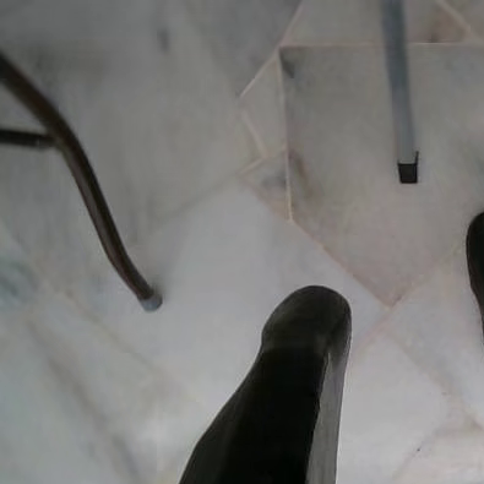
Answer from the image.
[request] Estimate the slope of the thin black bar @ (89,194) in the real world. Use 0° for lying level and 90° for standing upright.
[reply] 34°
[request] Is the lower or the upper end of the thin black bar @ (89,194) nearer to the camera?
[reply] upper
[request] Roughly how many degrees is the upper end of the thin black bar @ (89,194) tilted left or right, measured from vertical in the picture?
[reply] left by 27°
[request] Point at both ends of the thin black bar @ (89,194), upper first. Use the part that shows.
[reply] (15,50) and (148,312)
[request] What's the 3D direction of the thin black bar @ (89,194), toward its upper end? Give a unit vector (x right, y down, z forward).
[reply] [-0.22, -0.81, -0.55]
